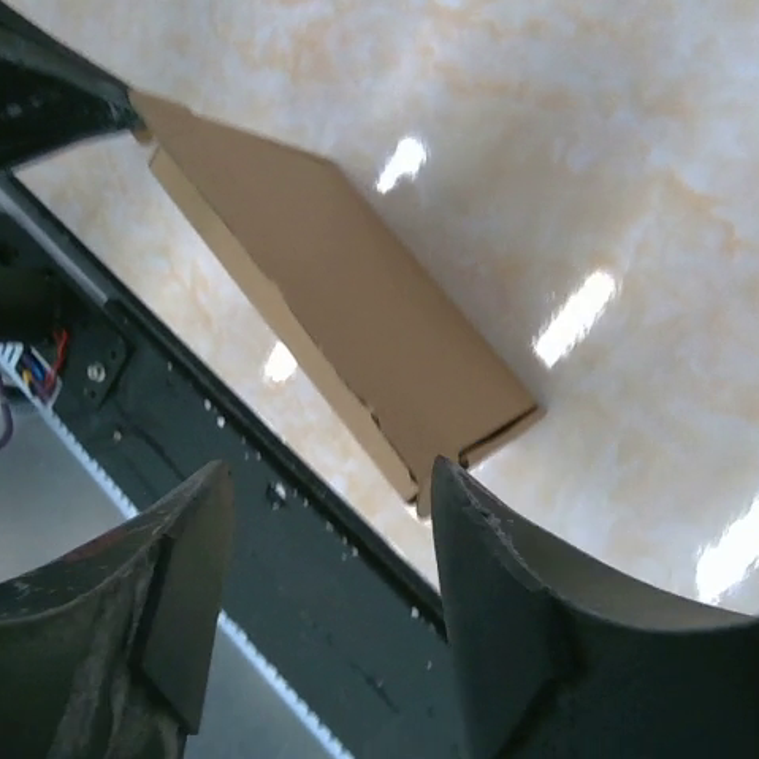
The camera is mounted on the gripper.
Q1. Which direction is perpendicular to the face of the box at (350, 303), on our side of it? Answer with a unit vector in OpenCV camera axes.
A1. [0.65, -0.61, -0.44]

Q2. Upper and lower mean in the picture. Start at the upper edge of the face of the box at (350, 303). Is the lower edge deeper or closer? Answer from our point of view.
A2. closer

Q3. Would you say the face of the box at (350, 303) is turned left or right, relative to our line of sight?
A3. right

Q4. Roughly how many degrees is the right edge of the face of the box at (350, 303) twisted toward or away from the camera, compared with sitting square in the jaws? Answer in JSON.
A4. {"direction": "away", "degrees": 38}

